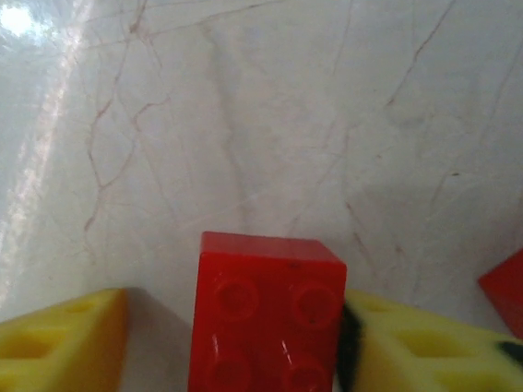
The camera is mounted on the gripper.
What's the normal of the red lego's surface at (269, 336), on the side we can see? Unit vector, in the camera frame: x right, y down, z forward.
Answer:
[0.13, 0.04, -0.99]
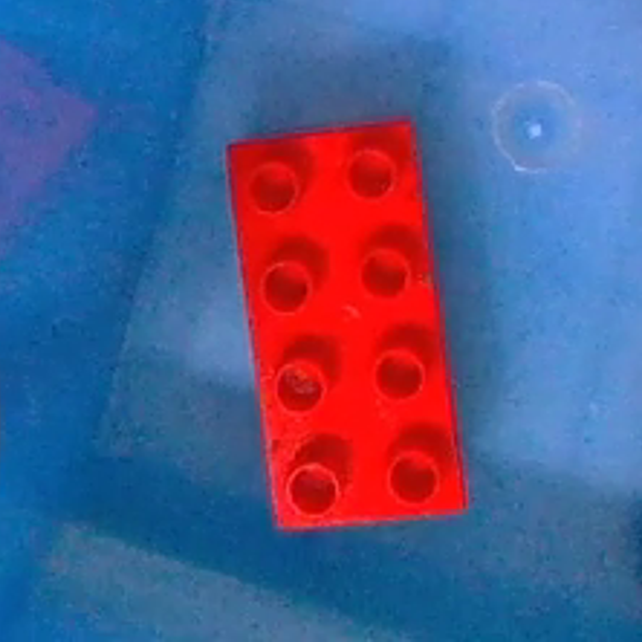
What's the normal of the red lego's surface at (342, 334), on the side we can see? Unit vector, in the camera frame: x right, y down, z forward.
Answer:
[-0.06, 0.19, -0.98]
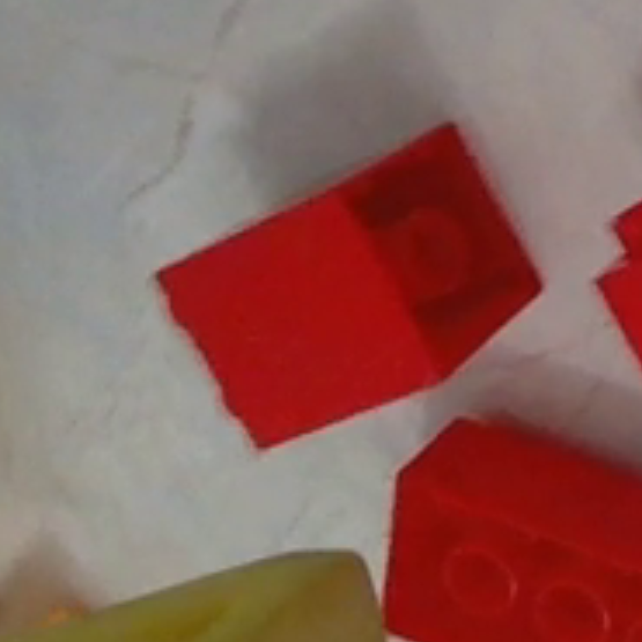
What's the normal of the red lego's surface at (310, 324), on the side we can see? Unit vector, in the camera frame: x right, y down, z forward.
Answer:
[-0.55, 0.43, -0.72]
